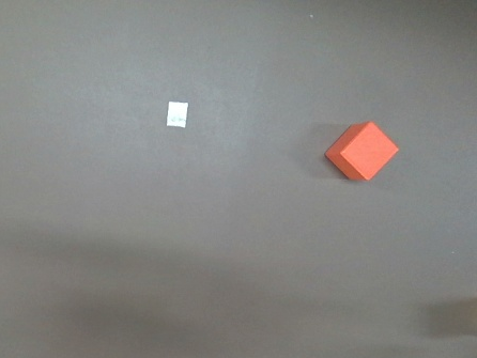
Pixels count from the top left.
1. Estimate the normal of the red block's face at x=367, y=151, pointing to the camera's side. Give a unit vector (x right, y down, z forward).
[0.17, 0.04, -0.98]
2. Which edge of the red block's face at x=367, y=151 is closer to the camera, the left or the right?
Left.
